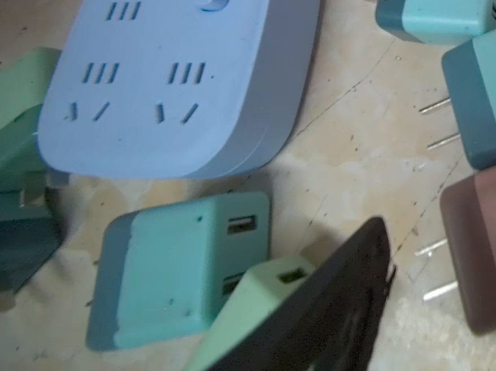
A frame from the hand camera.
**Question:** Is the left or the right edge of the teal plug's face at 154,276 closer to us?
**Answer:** the right edge

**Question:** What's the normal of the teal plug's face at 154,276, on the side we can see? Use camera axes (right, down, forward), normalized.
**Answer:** [-0.69, -0.02, -0.72]

